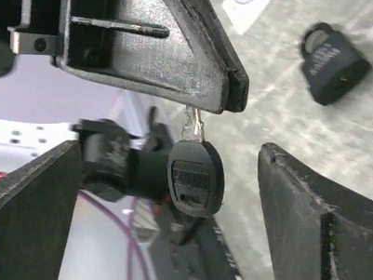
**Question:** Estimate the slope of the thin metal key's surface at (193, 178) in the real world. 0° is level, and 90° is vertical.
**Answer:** 27°.

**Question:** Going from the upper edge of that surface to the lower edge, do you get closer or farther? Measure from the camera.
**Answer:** Farther.

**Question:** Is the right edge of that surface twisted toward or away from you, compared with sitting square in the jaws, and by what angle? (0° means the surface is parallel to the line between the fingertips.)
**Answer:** 45° toward.

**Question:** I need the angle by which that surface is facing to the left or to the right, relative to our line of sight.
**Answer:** 46° left.

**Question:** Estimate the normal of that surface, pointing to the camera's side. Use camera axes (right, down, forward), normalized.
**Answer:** (-0.71, 0.17, -0.68)

